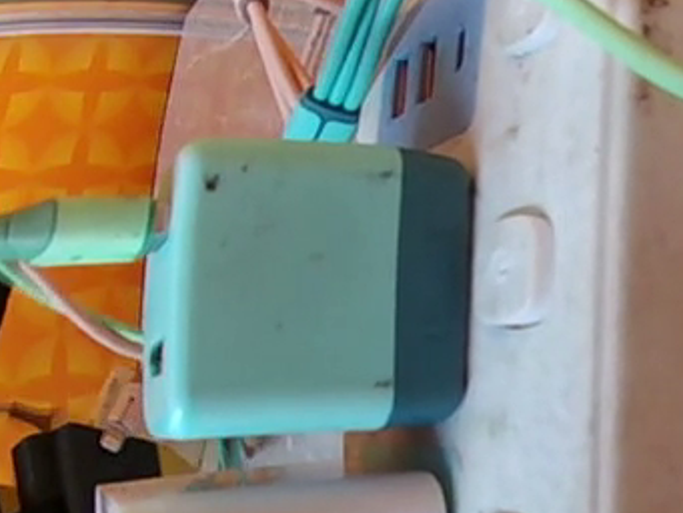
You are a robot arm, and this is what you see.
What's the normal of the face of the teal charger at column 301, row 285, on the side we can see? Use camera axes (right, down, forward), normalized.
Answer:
[0.32, -0.17, -0.93]
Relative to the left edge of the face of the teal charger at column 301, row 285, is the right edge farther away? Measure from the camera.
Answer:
yes
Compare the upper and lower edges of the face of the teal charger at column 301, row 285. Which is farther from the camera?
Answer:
the upper edge
